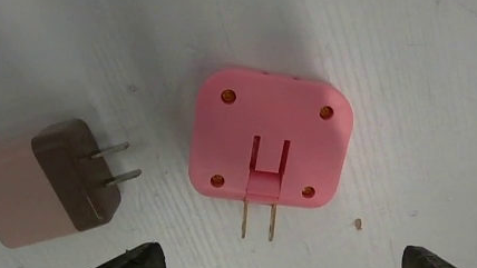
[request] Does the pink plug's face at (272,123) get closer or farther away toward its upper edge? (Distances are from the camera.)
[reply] Closer
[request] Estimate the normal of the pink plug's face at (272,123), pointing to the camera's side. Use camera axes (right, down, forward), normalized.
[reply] (0.02, 0.28, -0.96)
